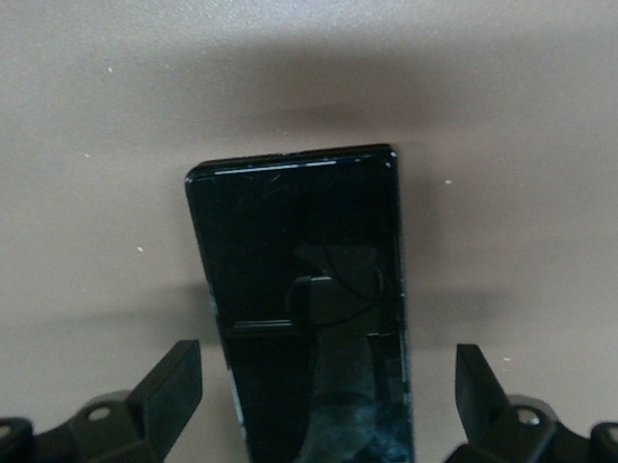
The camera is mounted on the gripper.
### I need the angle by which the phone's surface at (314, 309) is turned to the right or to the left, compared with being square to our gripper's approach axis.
0°

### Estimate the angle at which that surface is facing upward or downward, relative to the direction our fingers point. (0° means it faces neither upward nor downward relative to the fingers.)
12° down

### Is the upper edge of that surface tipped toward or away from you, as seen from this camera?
toward

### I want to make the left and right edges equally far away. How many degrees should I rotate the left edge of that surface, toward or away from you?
turn it 6° toward me

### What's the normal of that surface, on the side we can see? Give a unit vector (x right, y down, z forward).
[-0.10, 0.39, -0.91]

